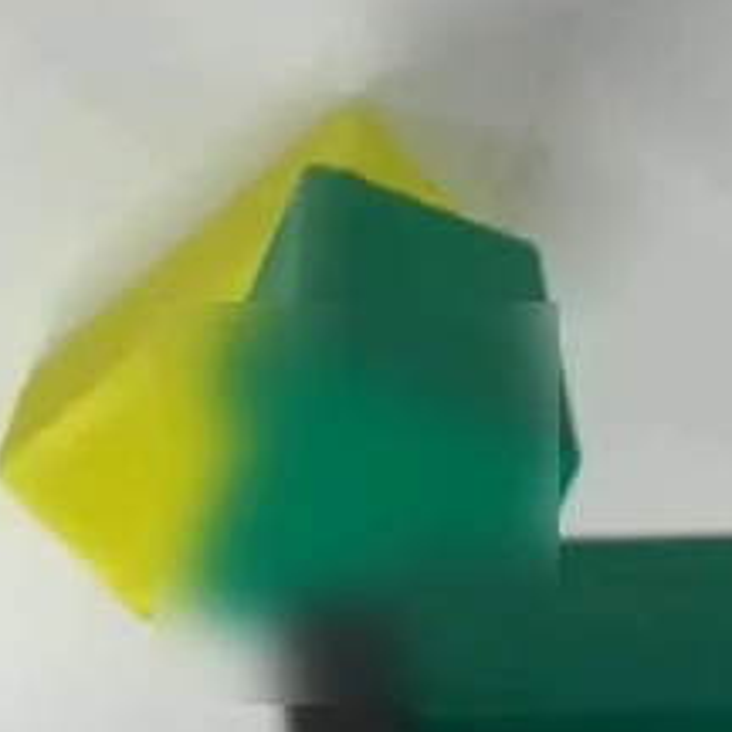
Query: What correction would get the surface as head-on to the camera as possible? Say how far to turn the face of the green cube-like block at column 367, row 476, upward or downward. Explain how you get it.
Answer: Normal (right, down, forward): [-0.02, 0.32, -0.95]
Result: turn it up by 21°
